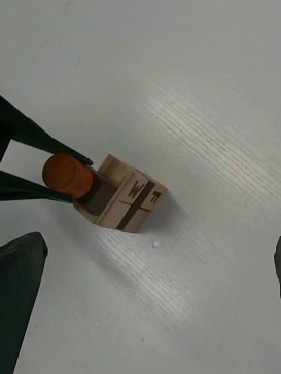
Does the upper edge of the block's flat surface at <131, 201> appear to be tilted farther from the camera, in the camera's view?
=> no
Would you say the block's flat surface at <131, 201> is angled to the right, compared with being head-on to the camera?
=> yes
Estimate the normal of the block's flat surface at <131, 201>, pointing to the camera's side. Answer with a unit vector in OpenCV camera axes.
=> x=0.70, y=0.55, z=-0.45
